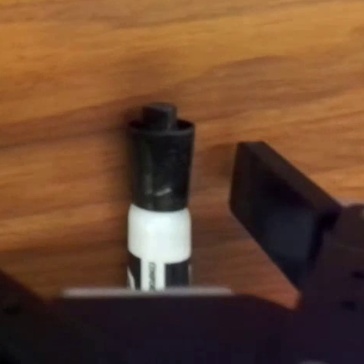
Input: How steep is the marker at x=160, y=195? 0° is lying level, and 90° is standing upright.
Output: 1 deg.
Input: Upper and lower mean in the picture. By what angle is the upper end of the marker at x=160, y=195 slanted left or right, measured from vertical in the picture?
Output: 0 deg.
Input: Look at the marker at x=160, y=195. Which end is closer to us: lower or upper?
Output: The upper end.
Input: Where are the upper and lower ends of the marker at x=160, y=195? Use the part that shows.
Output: x=160, y=103 and x=160, y=292
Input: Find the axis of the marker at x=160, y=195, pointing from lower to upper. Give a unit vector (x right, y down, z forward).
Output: x=0.03, y=-0.95, z=-0.31
